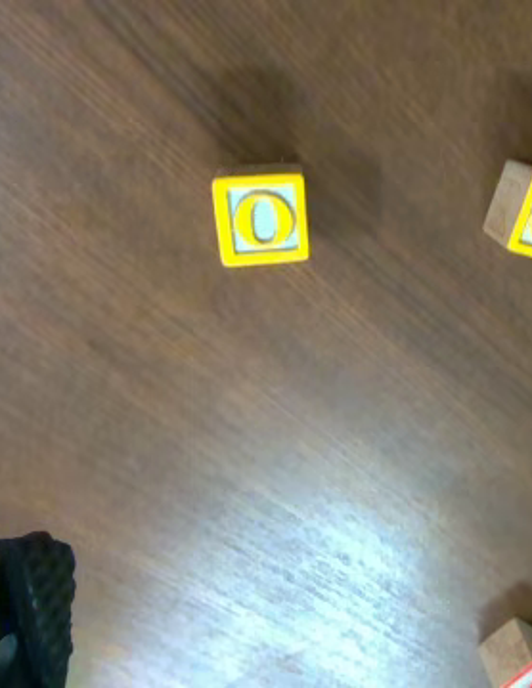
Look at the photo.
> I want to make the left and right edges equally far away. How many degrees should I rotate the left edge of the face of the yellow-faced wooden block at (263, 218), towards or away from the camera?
Turn it 1 degree towards the camera
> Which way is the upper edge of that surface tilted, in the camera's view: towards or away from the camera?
Towards
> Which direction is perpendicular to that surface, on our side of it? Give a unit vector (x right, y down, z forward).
(-0.01, 0.40, -0.92)
